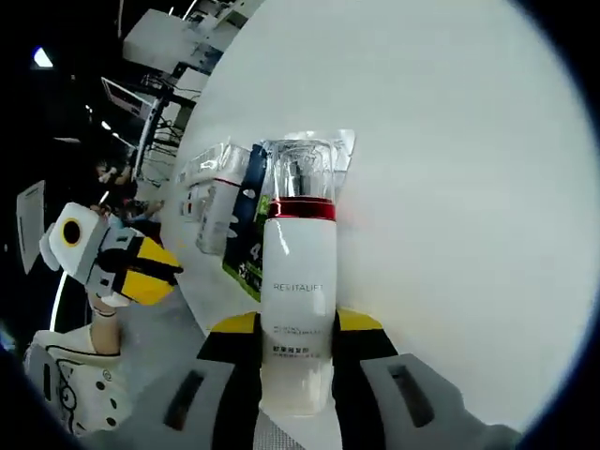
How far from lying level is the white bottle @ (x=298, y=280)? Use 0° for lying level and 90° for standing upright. 5°
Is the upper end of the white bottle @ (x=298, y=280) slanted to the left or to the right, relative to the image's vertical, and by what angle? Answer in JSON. {"direction": "right", "degrees": 2}
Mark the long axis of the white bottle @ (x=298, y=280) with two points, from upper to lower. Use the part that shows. (x=304, y=141) and (x=292, y=415)
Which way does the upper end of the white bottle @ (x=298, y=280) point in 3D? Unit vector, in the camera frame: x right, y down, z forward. [0.04, -0.98, 0.21]
